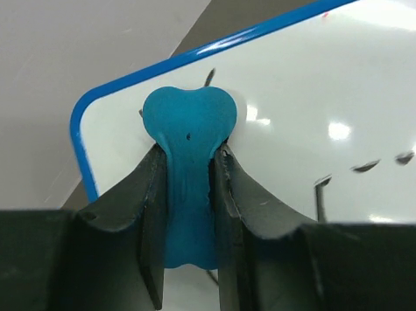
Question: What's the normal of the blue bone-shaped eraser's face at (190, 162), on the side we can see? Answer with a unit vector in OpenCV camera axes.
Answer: [0.01, -0.03, -1.00]

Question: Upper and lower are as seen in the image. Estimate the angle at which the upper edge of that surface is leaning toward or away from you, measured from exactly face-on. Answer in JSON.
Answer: {"direction": "away", "degrees": 1}

